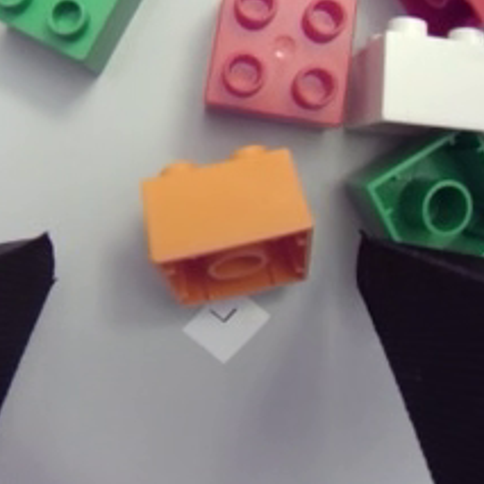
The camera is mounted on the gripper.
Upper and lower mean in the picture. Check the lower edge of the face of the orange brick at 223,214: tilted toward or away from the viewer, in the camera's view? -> Toward the viewer
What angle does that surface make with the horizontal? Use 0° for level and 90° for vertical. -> 26 deg
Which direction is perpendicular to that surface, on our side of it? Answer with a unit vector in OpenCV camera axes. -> (-0.07, -0.26, -0.96)
